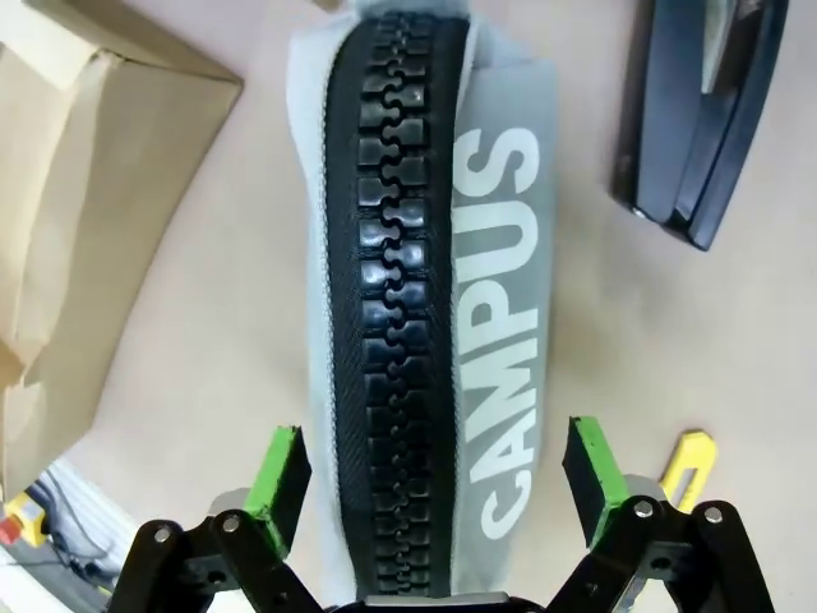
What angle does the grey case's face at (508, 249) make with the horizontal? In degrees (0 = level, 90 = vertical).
40 deg

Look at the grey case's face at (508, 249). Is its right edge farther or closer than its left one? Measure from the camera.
farther

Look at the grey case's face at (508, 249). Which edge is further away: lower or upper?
lower

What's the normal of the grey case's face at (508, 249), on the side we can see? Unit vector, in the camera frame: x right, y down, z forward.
[0.53, 0.28, -0.80]

